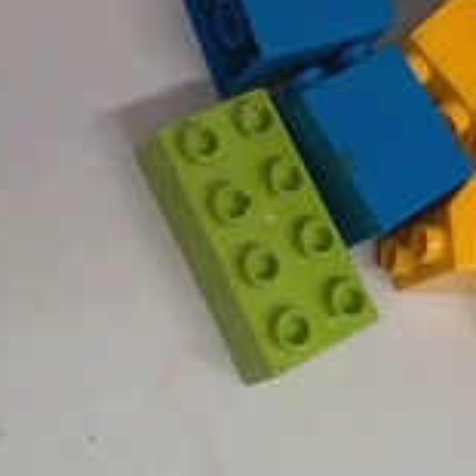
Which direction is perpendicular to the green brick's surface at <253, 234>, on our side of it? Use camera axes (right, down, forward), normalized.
[0.29, -0.17, -0.94]
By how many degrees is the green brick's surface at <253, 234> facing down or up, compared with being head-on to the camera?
11° up
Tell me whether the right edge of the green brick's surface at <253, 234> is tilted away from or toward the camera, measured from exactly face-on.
Away
